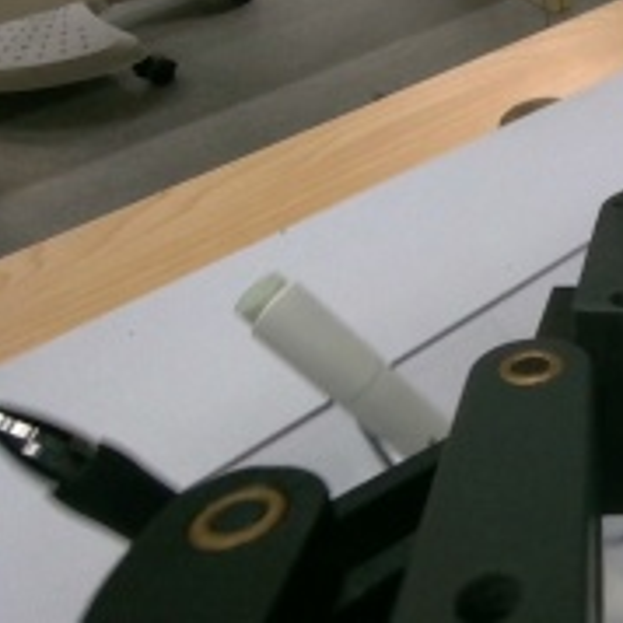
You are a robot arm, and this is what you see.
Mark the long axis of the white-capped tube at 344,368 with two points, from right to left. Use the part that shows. 433,446 and 251,286
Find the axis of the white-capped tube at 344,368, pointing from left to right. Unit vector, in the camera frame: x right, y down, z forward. (0.67, 0.67, 0.32)
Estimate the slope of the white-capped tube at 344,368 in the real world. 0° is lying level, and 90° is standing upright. 60 degrees.
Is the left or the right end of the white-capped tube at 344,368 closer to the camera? Left.
